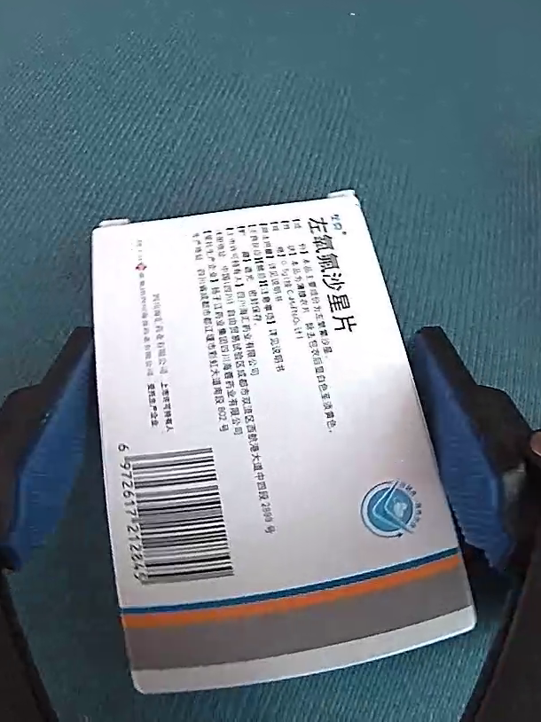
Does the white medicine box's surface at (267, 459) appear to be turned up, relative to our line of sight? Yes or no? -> Yes
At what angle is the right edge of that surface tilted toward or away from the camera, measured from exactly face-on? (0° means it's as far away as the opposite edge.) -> 1 degree away
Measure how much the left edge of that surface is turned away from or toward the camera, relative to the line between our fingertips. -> 0 degrees
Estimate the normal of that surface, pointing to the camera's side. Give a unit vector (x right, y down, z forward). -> (0.02, -0.35, -0.94)
